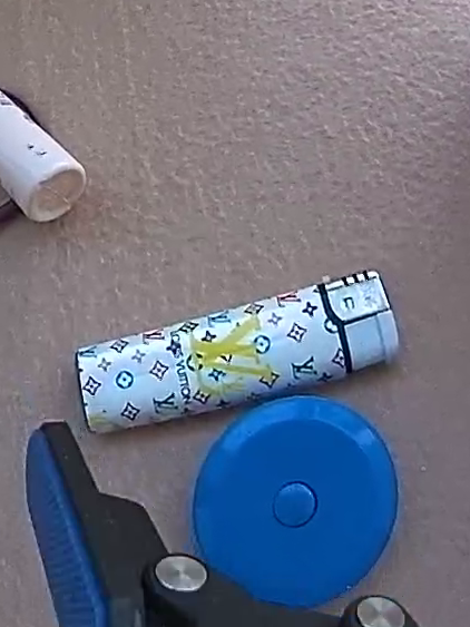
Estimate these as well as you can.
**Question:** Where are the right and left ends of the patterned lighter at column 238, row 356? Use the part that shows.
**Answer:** column 392, row 308 and column 81, row 398

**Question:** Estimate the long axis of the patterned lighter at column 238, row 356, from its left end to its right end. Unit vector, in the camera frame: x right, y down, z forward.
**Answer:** [0.96, -0.27, -0.05]

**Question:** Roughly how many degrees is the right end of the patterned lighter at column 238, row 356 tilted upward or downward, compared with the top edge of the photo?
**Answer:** upward by 16 deg

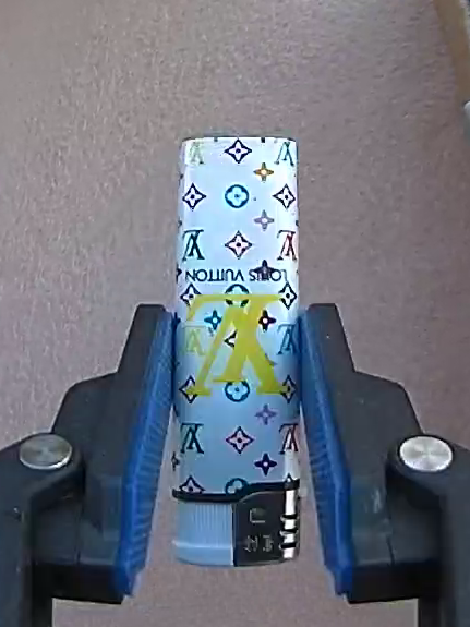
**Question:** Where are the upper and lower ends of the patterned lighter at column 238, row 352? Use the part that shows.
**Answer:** column 231, row 136 and column 246, row 566

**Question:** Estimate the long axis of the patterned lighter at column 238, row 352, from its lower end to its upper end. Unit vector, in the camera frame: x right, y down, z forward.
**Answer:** [-0.03, -1.00, 0.07]

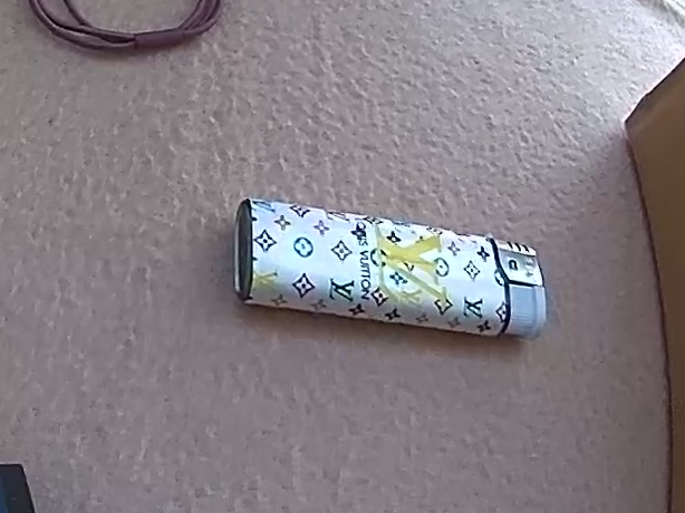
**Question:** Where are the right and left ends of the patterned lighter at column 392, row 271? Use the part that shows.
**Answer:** column 547, row 299 and column 233, row 246

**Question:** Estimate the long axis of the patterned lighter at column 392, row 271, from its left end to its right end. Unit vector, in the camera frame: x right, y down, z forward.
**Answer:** [0.92, 0.13, 0.37]

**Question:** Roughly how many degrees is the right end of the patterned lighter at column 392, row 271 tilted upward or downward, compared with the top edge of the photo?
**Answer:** downward by 10 deg

